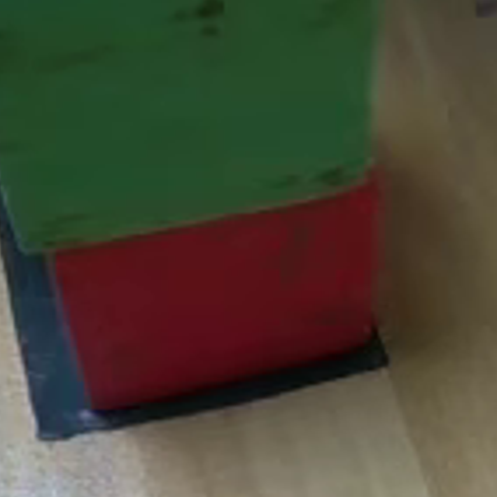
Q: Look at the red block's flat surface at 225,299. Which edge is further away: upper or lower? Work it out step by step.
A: Normal (right, down, forward): (0.26, 0.74, -0.62)
Result: Lower.
